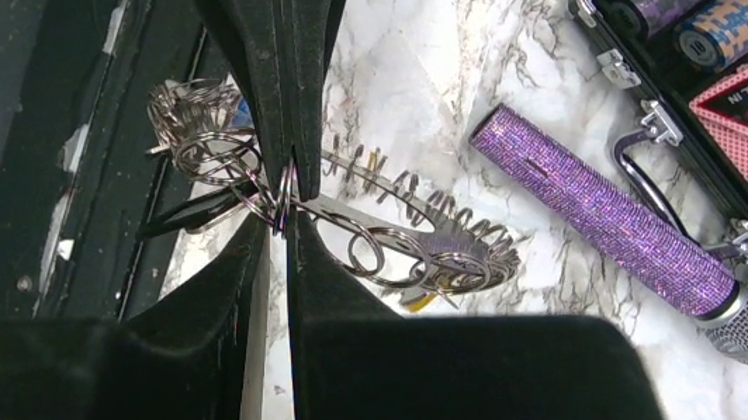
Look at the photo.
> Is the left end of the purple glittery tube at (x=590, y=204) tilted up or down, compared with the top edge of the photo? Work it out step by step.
Ends: left (x=484, y=119); right (x=720, y=306)
Result: Up
